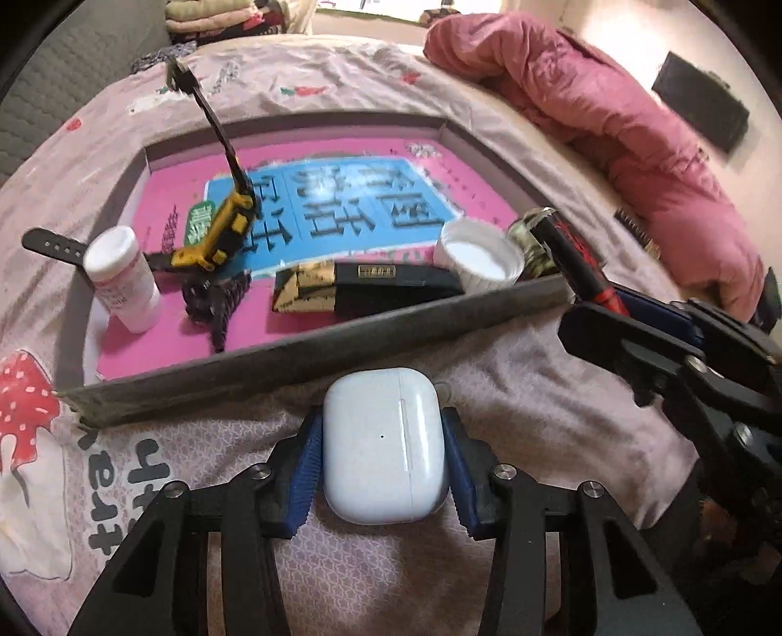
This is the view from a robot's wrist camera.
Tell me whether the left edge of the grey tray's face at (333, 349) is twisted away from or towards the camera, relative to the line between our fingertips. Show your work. Normal (right, down, forward): (0.37, 0.81, -0.45)
Line between the fingertips: (1.00, 0.01, 0.03)
Result: Towards
